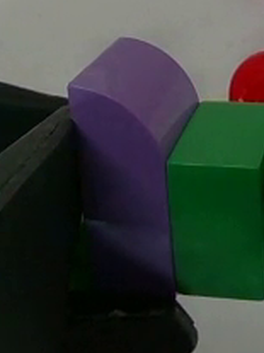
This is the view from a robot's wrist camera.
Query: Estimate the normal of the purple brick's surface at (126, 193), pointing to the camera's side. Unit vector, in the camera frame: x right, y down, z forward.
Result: [-0.32, 0.45, -0.83]
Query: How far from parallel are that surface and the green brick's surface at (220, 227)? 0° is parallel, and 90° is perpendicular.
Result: 0 deg.
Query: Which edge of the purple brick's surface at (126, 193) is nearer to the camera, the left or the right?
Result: Right.
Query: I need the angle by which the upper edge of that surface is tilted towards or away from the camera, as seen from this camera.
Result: 30 deg towards.
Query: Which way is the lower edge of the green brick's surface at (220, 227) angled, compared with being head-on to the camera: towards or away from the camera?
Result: Away.
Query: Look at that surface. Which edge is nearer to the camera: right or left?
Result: Right.
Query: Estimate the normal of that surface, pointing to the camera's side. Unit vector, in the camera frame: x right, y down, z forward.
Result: [-0.32, 0.44, -0.84]
